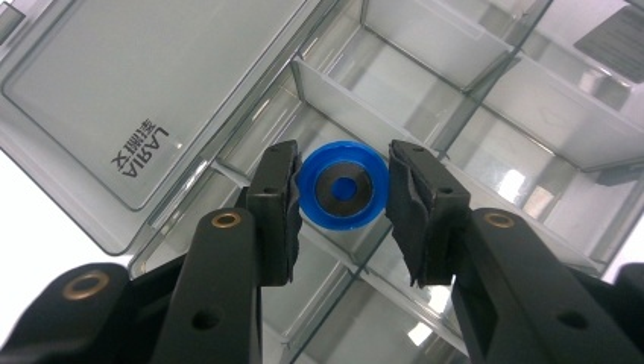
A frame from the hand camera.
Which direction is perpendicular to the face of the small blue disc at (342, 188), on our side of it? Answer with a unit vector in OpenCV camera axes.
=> (0.02, 0.14, -0.99)
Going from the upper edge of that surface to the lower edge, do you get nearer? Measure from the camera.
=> No.
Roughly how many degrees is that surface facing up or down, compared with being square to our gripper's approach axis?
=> 9° up.
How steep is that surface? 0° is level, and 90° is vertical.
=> 14°.
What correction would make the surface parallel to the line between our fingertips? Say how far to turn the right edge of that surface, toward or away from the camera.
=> Turn it 1° toward the camera.
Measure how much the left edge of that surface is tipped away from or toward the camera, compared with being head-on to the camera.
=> 5° toward the camera.
